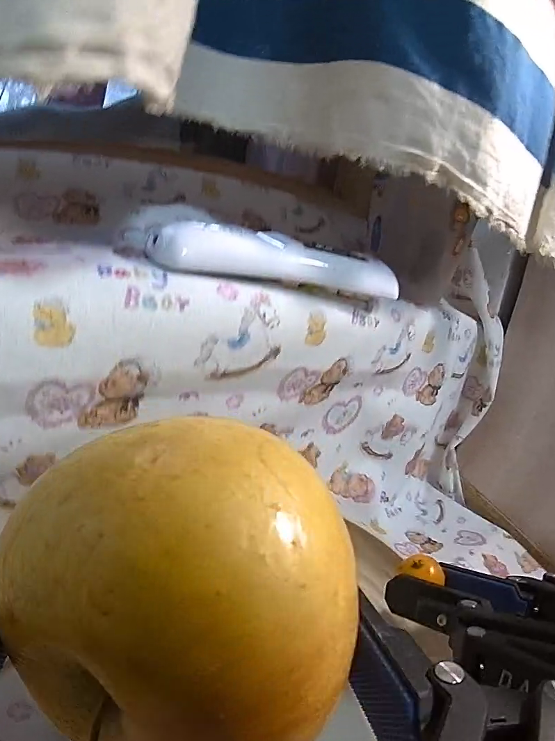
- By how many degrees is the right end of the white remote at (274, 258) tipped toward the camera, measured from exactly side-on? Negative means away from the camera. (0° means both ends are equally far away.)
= -32
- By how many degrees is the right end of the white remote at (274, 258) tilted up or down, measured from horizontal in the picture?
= 10° down
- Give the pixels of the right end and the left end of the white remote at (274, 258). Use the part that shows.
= (400, 286) and (145, 243)
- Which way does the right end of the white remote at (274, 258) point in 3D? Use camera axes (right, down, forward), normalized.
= x=0.86, y=0.03, z=0.51
